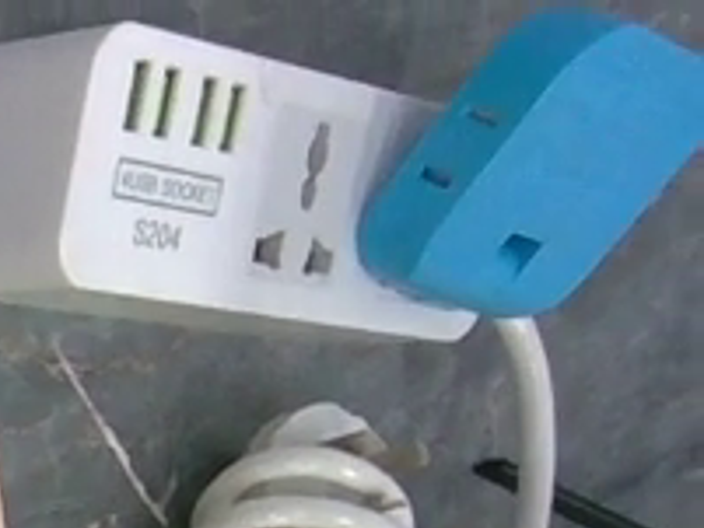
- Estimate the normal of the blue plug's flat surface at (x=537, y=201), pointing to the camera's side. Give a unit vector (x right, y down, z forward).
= x=0.69, y=0.49, z=-0.53
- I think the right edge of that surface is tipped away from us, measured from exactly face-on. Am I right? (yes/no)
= Yes.
